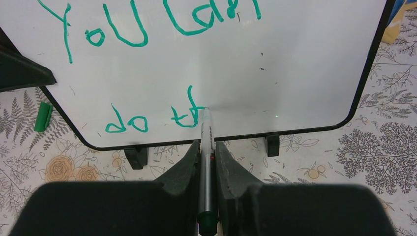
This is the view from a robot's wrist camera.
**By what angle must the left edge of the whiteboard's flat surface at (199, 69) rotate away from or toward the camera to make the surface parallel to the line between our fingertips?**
0 deg.

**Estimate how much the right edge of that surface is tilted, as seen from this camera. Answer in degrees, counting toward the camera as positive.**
3

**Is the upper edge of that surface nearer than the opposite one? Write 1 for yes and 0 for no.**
1

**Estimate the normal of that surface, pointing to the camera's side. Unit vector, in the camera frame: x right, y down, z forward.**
(-0.01, 0.62, -0.78)

